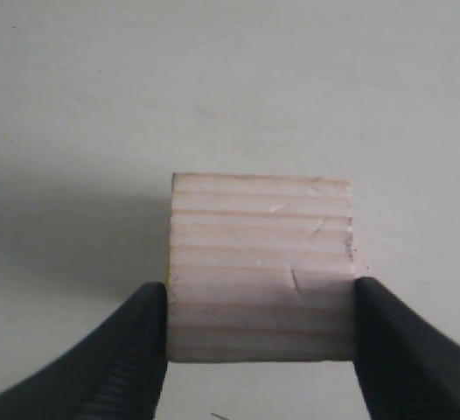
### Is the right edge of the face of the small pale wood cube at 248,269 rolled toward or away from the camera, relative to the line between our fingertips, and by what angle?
1 deg toward

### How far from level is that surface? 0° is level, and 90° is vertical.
6 deg

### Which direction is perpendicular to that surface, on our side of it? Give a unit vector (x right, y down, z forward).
x=-0.05, y=-0.22, z=-0.97

